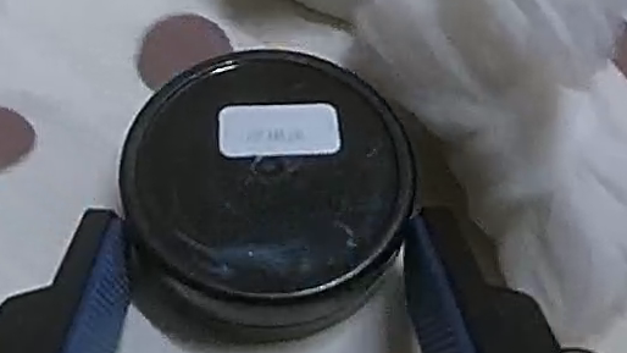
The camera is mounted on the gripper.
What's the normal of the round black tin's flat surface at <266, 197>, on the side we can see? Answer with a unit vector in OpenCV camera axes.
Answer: [0.04, -0.43, -0.90]
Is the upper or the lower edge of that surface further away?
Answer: the upper edge
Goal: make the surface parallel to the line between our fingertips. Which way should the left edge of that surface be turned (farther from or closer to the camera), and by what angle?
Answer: turn it 2° closer to the camera
